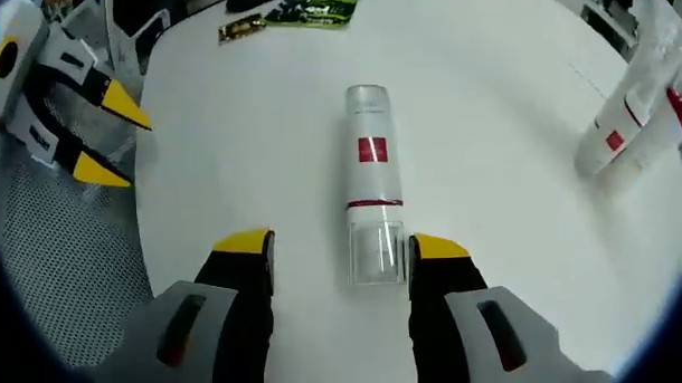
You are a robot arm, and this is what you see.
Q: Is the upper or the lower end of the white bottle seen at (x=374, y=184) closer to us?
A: lower
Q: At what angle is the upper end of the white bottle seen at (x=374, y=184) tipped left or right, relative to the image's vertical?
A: 3° left
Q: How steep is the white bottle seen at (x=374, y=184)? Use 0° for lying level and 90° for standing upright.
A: 3°
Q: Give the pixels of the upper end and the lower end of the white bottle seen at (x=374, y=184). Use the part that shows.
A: (x=366, y=84) and (x=378, y=284)
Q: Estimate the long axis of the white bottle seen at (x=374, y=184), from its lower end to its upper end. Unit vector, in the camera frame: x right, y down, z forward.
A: (0.00, -0.95, 0.31)
